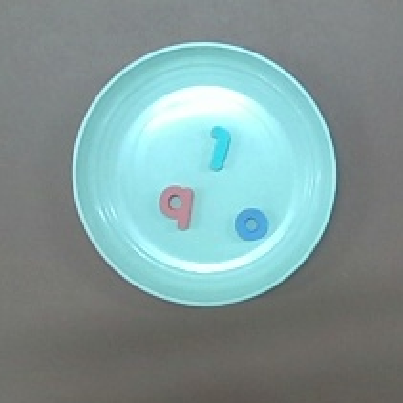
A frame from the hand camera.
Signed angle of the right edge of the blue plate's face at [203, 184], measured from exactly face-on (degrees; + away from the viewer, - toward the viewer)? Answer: -2
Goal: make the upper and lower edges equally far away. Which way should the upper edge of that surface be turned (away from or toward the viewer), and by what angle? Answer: turn it 3 degrees away from the viewer
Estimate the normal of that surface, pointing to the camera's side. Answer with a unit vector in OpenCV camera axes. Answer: (-0.03, 0.07, -1.00)
